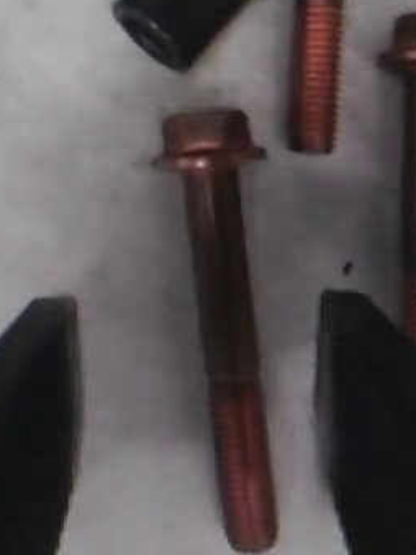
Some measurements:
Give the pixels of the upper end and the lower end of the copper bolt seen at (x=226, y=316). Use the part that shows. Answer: (x=204, y=112) and (x=251, y=551)
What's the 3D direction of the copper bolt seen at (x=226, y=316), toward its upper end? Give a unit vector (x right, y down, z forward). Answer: x=-0.10, y=-0.97, z=-0.20
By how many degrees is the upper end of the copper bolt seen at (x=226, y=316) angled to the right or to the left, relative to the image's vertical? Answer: 6 degrees left
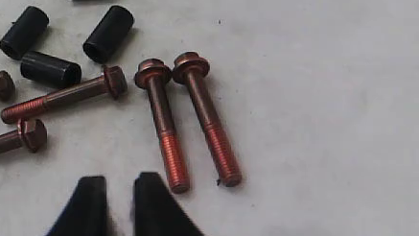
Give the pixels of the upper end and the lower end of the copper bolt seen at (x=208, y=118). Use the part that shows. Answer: (x=183, y=53) and (x=234, y=186)
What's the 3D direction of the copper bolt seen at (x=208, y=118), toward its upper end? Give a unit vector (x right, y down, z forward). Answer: x=-0.30, y=-0.79, z=0.53
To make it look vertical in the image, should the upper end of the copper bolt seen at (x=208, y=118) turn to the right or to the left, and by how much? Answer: Turn it 21 degrees right
